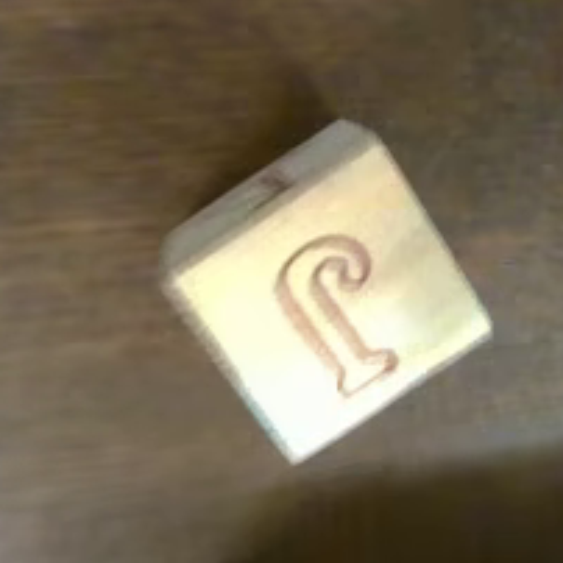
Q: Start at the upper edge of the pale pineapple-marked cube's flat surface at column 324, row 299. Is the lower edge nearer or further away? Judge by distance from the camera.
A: Further away
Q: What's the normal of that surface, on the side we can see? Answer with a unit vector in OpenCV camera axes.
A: x=0.07, y=0.22, z=-0.97
